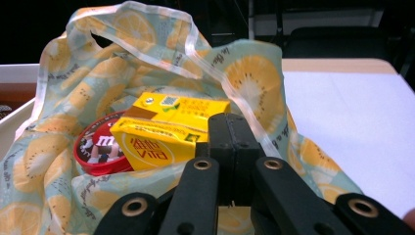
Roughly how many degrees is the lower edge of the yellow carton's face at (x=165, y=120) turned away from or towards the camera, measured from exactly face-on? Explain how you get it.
Normal (right, down, forward): [-0.12, -0.75, -0.66]
Result: towards by 49°
